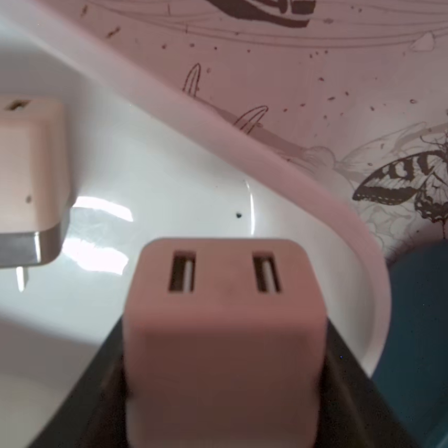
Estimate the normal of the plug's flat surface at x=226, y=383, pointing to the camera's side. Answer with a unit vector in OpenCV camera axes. (0.05, 0.46, -0.89)
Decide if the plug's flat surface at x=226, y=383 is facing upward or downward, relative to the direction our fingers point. upward
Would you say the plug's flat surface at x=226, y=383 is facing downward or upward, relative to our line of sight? downward
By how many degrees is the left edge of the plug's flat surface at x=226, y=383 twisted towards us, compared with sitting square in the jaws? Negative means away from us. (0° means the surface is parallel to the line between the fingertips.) 3
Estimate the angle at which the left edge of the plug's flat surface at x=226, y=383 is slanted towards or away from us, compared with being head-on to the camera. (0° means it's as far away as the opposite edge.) 4 degrees towards us
